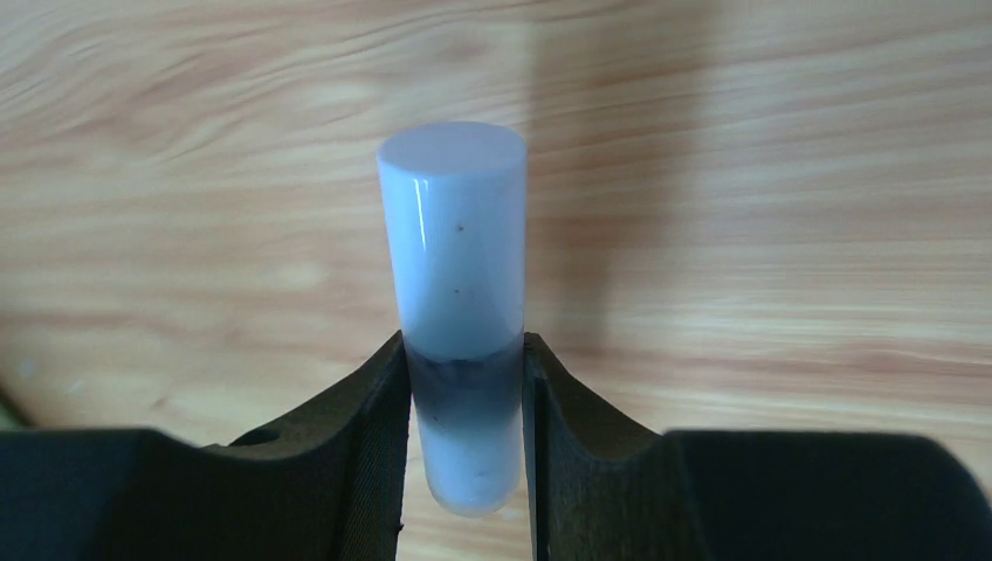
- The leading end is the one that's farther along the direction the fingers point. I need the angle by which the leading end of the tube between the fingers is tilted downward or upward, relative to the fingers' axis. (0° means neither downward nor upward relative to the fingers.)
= upward by 72 degrees
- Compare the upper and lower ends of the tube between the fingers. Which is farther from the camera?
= the lower end
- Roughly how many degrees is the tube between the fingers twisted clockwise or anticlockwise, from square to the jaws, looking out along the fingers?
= anticlockwise by 1 degree
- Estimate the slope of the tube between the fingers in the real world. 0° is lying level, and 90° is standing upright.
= 2 degrees
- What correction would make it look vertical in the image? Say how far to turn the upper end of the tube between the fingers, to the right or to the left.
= turn it to the right by 3 degrees
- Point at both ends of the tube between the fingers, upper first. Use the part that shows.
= column 454, row 122 and column 476, row 516
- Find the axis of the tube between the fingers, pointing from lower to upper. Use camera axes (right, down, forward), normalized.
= (-0.01, -0.85, -0.52)
